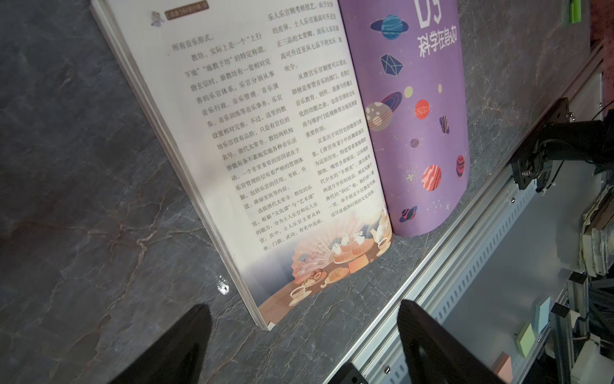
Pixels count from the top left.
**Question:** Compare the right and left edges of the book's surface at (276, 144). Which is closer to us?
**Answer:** the left edge

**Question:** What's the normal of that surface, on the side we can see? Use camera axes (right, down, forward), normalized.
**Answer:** [0.35, 0.17, -0.92]

